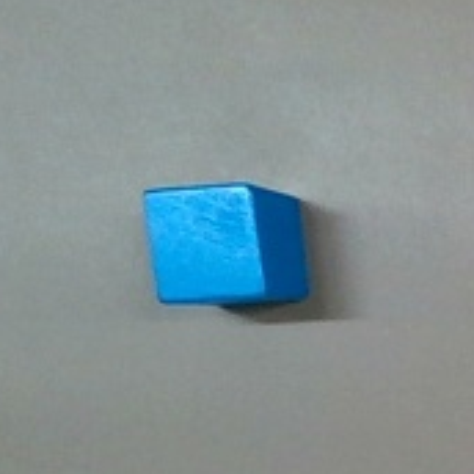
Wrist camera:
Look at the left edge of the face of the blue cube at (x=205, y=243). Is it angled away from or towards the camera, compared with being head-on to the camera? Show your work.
Normal (right, down, forward): (-0.37, -0.06, -0.93)
Result: away

